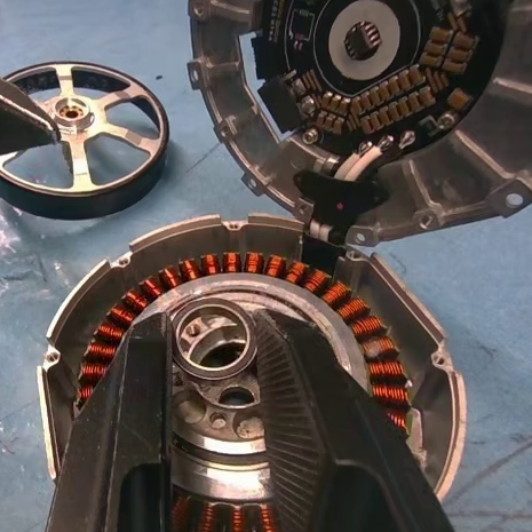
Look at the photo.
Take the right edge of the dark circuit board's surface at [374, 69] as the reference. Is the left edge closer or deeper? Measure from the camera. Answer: Deeper
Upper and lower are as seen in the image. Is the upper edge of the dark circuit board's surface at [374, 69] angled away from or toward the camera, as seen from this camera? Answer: Toward
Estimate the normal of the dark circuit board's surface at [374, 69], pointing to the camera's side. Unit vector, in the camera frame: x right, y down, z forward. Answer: [-0.54, 0.52, -0.66]
